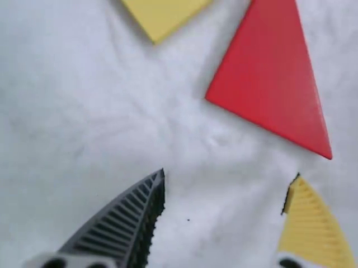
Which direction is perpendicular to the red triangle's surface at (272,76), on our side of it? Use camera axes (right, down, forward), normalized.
(-0.04, 0.19, -0.98)
